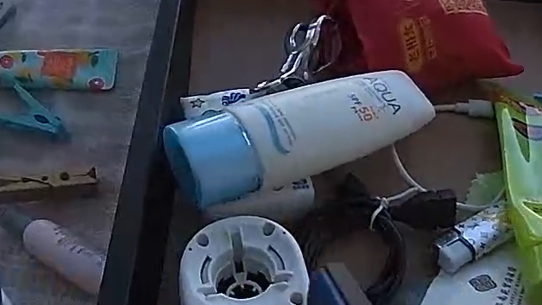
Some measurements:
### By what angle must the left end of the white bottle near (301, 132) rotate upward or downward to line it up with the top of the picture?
Turn it 19° up

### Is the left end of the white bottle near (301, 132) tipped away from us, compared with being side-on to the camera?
No

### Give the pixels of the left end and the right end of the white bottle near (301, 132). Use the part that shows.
(173, 175) and (427, 88)

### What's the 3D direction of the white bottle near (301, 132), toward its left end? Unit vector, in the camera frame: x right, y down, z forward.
[-0.84, 0.29, -0.45]

